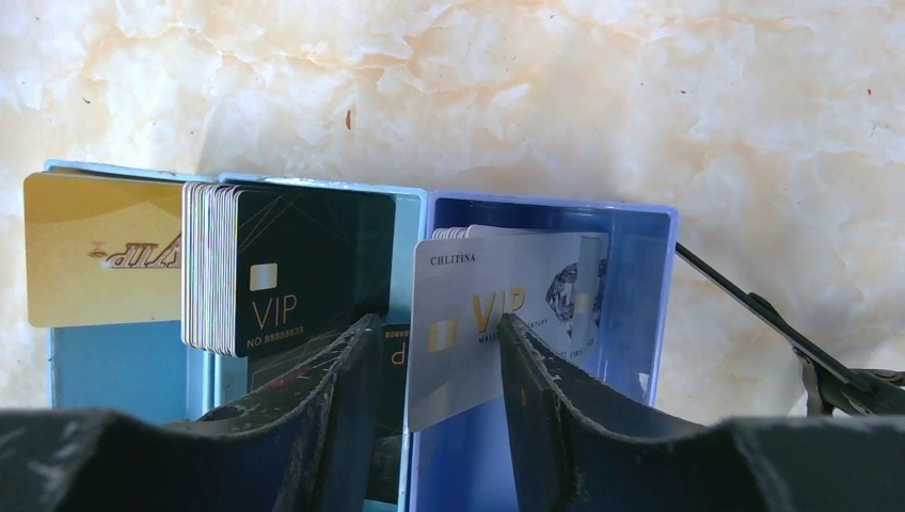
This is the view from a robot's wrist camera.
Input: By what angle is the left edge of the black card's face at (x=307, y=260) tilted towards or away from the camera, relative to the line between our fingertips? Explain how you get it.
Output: Normal (right, down, forward): x=0.90, y=0.14, z=-0.41
Line between the fingertips: x=1.00, y=0.01, z=0.01
Result: towards by 64°
